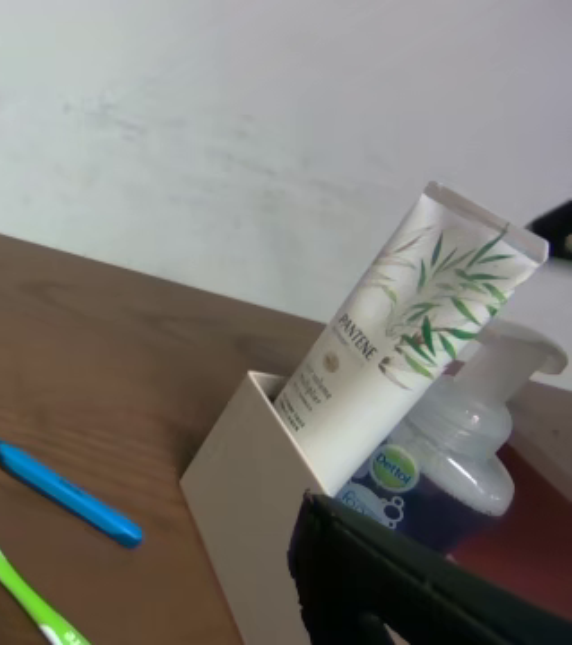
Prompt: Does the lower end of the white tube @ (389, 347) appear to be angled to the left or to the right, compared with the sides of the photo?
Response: to the left

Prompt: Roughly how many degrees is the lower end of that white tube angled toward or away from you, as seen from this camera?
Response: away from me by 15°

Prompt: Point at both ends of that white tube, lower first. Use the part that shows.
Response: (297, 469) and (495, 206)

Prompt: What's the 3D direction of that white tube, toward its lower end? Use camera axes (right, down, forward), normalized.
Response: (-0.48, 0.83, 0.29)

